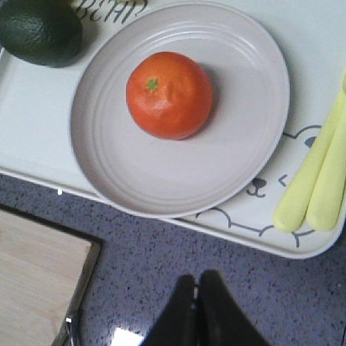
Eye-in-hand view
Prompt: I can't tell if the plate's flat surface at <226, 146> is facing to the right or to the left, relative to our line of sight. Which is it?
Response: to the left

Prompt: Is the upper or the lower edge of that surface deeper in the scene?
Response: the upper edge

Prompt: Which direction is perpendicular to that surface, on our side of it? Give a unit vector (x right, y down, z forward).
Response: x=-0.34, y=-0.28, z=-0.90

